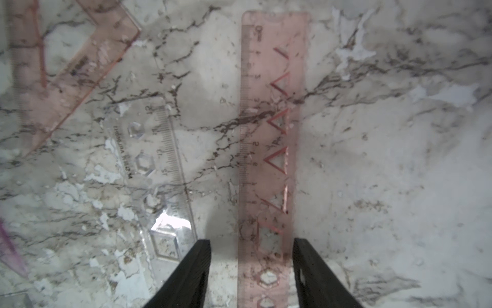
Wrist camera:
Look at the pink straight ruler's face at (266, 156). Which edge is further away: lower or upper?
The lower edge
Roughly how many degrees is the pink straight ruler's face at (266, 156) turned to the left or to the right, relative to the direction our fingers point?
0°
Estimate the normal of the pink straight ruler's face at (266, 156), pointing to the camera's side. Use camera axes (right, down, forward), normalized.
(-0.01, 0.20, -0.98)
